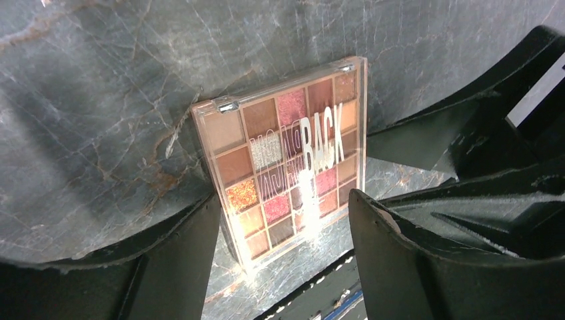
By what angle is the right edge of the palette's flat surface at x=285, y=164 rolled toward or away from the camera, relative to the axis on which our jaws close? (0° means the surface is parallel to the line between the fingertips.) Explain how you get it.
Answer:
Normal (right, down, forward): x=0.55, y=0.36, z=-0.76
Line between the fingertips: x=1.00, y=-0.01, z=-0.01
Result: 34° away
